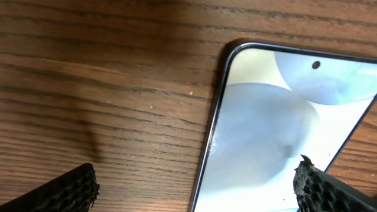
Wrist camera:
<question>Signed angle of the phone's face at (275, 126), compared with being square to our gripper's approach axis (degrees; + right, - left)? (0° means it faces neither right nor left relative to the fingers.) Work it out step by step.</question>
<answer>Normal (right, down, forward): (0.08, 0.48, -0.87)
Fingers: (0.01, -0.44, 0.90)
Result: 5</answer>
